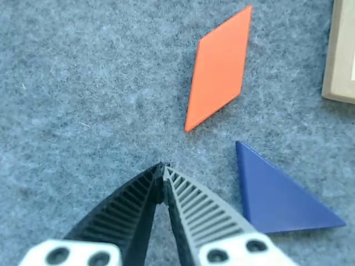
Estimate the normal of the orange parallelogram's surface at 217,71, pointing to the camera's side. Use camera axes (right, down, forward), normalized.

(-0.02, -0.08, -1.00)

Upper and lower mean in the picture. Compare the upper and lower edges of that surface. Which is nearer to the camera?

the lower edge

